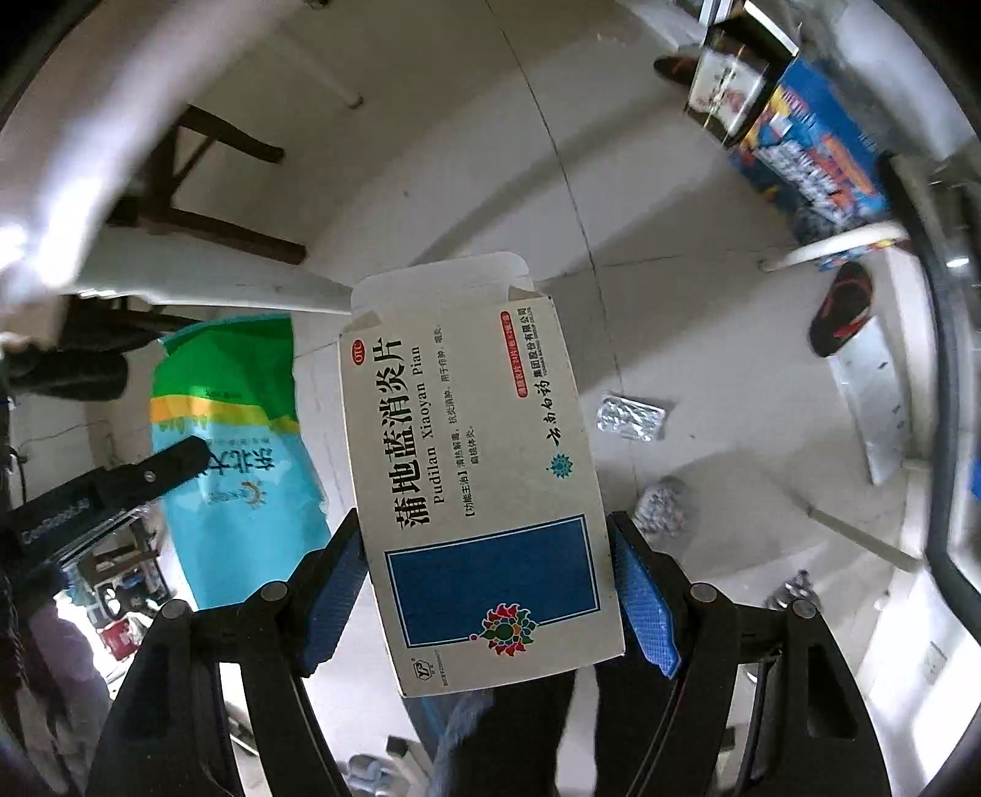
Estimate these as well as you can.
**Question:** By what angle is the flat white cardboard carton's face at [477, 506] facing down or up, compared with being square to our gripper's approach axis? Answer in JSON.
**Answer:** {"direction": "up", "degrees": 25}

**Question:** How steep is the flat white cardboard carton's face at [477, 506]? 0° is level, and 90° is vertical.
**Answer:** 22°

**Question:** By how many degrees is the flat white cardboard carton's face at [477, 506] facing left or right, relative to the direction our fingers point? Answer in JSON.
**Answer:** {"direction": "none", "degrees": 0}

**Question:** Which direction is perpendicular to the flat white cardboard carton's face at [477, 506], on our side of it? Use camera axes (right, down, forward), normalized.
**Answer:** x=0.01, y=-0.22, z=-0.98

